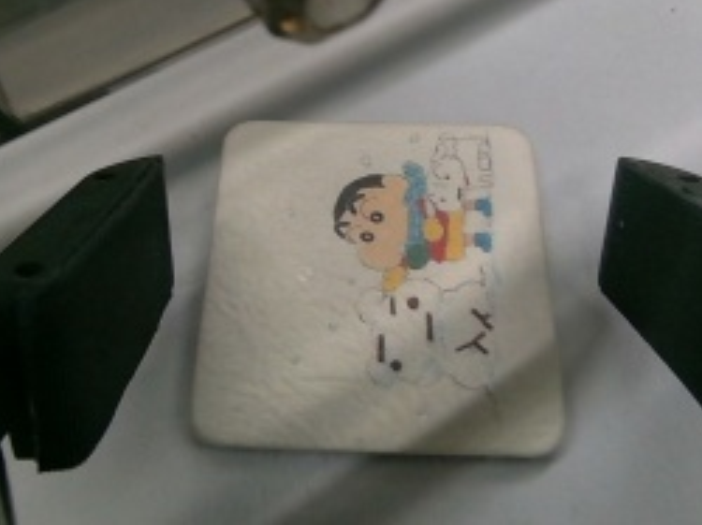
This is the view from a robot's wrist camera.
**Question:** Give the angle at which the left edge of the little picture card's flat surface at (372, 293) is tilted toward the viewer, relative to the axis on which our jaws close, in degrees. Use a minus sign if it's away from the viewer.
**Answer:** -2

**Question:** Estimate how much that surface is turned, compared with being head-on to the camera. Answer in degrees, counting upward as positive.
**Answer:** 14

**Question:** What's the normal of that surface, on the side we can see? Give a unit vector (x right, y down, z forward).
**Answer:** [-0.03, -0.29, -0.96]

